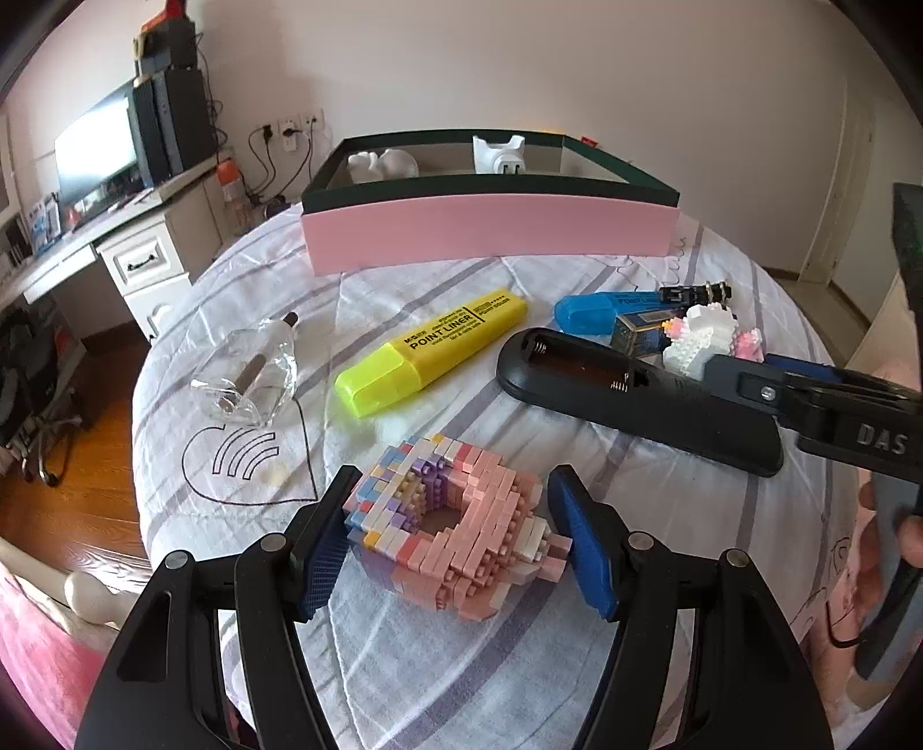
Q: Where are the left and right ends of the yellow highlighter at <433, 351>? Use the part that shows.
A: <342, 404> and <525, 299>
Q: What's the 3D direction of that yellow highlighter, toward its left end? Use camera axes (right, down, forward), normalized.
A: [-0.74, 0.48, -0.48]
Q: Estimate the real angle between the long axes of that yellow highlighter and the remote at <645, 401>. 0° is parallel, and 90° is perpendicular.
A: 69 deg
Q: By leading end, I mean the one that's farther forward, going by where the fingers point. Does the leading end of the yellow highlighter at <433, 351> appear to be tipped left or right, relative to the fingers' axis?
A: Right
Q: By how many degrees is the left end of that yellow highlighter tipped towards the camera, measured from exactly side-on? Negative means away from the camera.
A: 30
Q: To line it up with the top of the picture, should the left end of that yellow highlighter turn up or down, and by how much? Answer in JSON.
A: {"turn": "up", "degrees": 30}
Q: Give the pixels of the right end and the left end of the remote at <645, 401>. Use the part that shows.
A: <783, 460> and <500, 348>
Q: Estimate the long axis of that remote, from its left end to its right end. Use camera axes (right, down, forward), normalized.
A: [0.89, 0.34, -0.30]
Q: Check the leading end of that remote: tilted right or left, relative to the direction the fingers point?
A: Left
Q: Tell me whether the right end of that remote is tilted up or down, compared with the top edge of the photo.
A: Down
